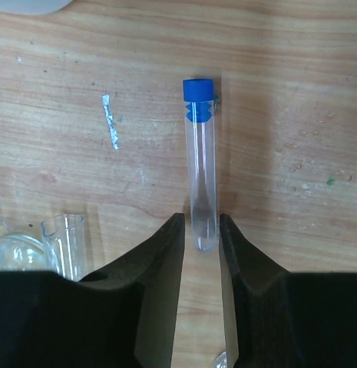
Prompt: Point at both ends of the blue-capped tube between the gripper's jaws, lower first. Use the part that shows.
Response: column 205, row 252 and column 197, row 79

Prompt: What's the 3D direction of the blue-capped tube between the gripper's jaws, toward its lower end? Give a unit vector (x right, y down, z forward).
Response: (0.07, 0.90, 0.42)

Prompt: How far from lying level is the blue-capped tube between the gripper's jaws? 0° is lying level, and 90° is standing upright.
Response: 4°

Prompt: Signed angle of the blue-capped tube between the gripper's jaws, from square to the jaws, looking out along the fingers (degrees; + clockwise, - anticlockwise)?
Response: -2

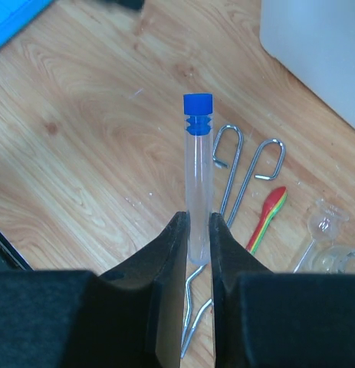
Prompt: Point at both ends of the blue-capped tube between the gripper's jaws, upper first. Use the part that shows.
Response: column 199, row 93 and column 198, row 265

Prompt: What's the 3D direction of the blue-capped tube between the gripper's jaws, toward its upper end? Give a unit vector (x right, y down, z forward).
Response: (-0.02, -0.95, -0.31)

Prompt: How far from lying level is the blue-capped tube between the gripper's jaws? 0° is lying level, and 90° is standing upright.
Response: 32°

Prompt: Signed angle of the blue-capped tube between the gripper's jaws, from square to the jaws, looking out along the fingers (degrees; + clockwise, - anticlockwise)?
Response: 1

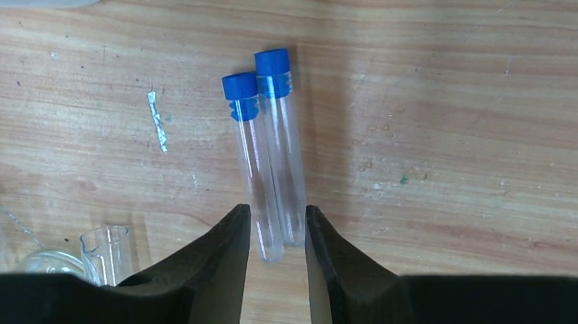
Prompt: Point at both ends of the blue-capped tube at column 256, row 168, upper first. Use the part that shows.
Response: column 239, row 73 and column 273, row 262

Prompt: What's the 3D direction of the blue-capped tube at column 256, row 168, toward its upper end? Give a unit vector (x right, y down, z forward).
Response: (-0.13, -0.92, -0.37)

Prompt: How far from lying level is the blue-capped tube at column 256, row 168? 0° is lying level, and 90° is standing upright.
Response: 3°

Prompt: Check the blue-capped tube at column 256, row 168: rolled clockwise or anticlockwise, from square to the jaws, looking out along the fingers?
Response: Anticlockwise

